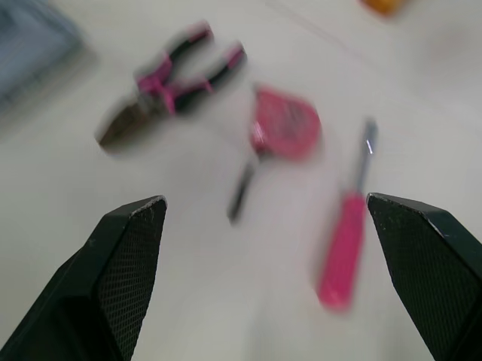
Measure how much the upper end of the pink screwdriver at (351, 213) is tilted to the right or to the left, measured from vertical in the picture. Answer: 14° to the right
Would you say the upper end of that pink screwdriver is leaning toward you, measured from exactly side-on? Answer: no
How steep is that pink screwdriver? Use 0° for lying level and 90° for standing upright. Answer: 9°
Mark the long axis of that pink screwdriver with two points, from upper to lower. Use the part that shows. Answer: (373, 120) and (327, 307)
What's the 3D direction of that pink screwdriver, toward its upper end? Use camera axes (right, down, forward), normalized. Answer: (0.41, -0.69, 0.59)
